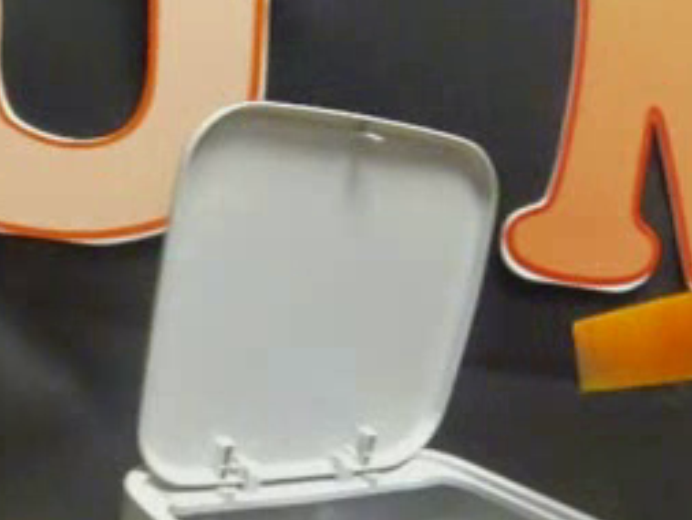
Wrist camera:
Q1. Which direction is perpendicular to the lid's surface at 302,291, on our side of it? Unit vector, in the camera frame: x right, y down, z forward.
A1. x=0.60, y=0.22, z=-0.77

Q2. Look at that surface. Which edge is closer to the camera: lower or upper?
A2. the upper edge

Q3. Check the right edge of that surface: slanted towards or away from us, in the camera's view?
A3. away from us

